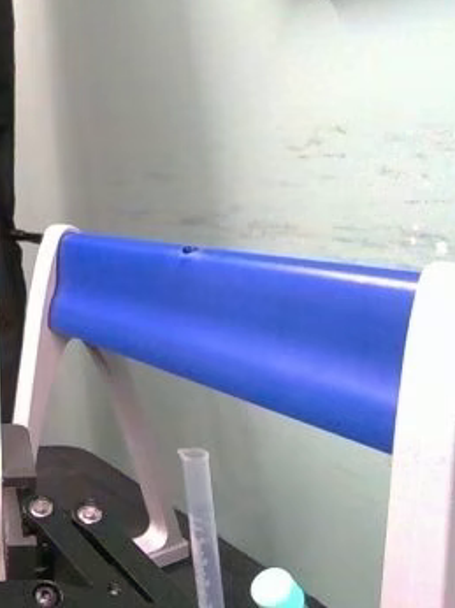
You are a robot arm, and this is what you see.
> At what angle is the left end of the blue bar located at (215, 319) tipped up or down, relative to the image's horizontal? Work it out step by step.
Ends: left (53, 275); right (410, 371)
Result: 15° up.
